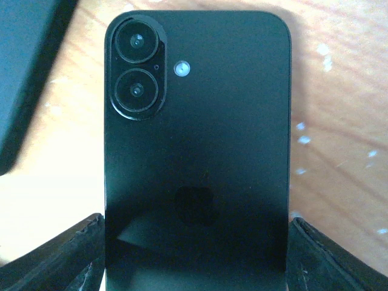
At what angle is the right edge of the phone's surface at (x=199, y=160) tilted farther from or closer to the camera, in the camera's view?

1 degree closer to the camera

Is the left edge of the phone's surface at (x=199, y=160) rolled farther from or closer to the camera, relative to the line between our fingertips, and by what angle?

1 degree farther from the camera

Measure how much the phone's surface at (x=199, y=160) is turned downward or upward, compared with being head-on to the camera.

5 degrees downward

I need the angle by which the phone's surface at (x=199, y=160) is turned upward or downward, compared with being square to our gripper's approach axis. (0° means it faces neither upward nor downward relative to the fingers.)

27 degrees upward

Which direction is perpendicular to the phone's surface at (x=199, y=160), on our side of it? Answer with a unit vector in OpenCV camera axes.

x=-0.05, y=0.02, z=-1.00

